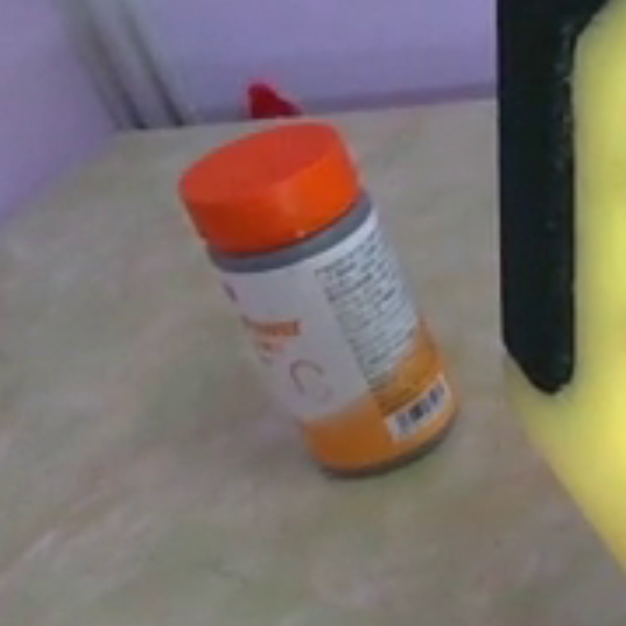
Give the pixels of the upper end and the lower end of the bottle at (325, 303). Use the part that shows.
(249, 133) and (398, 463)
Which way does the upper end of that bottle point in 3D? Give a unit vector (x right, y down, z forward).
(-0.36, -0.84, -0.41)
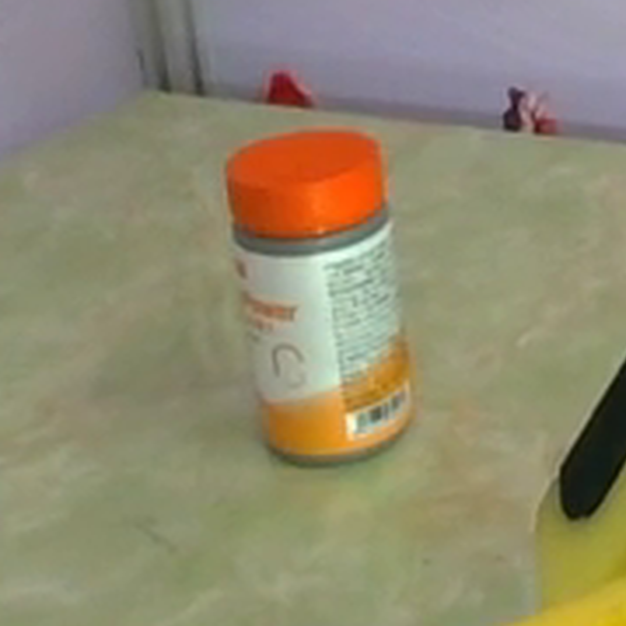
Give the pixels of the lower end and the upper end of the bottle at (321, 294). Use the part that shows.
(338, 461) and (305, 131)
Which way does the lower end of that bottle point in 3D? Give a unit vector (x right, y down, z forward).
(0.11, 0.90, 0.43)
